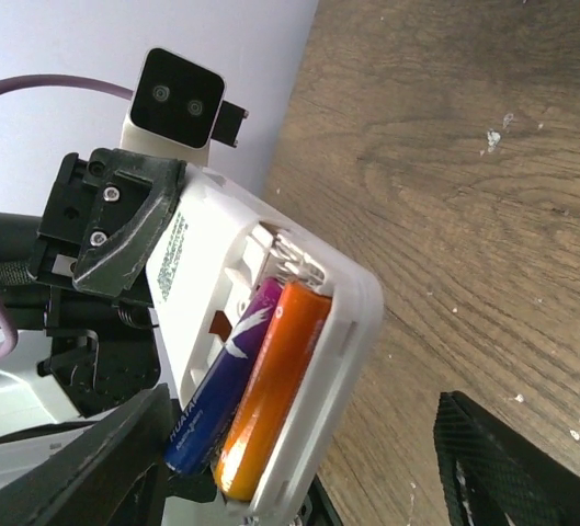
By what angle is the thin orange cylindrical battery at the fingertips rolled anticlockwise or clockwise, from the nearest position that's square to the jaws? Clockwise by 21°
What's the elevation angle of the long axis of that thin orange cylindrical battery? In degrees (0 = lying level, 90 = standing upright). 6°
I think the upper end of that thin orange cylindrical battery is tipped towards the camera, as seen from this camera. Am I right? Yes
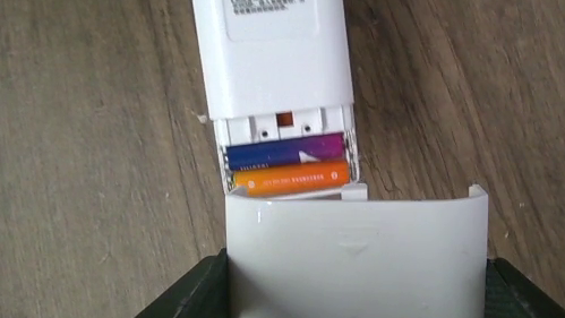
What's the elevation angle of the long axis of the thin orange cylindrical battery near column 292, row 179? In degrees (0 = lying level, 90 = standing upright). 4°
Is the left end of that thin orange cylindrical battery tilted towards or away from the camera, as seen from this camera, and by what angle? Away by 1°
